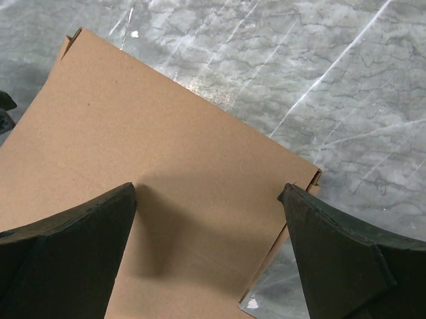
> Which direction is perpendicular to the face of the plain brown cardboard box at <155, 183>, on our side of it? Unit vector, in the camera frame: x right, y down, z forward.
(-0.03, -0.08, -1.00)
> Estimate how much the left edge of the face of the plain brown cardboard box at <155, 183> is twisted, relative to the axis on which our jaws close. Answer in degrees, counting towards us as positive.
0
